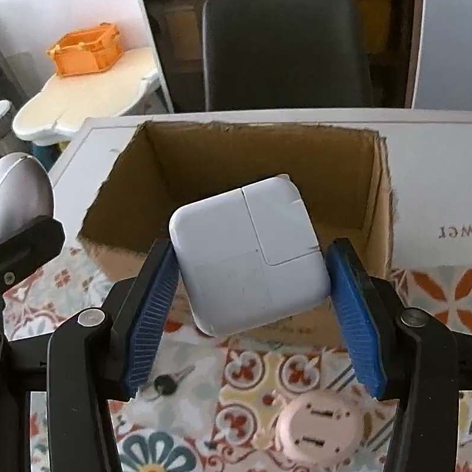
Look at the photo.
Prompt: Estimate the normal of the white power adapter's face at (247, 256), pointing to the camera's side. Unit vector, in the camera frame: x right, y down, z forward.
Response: [-0.13, -0.13, -0.98]

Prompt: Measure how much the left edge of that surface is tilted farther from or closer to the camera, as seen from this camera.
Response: Farther by 6°

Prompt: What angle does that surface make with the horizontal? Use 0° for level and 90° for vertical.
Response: 28°

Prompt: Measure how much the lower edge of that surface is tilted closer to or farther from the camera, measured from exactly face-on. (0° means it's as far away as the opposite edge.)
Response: Closer by 4°

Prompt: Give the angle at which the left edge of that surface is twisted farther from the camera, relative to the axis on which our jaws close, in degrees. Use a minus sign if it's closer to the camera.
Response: 5

